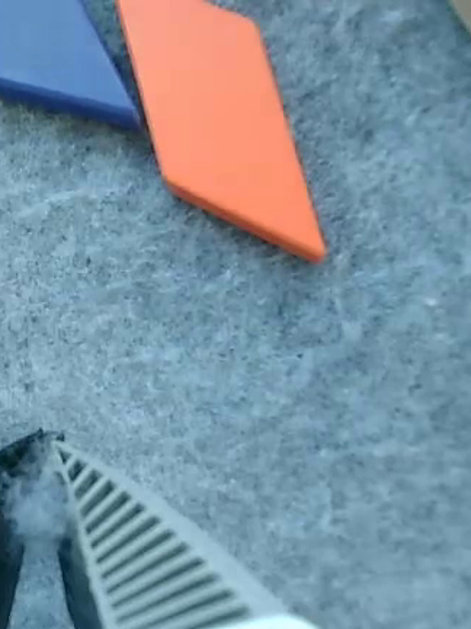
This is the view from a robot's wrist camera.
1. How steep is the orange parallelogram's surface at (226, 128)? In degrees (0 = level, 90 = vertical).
2 deg
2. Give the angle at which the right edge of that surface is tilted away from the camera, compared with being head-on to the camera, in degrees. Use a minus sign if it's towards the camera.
-3
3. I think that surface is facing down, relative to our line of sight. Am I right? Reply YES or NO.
NO
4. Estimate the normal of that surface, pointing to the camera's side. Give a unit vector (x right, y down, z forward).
[-0.02, -0.12, -0.99]
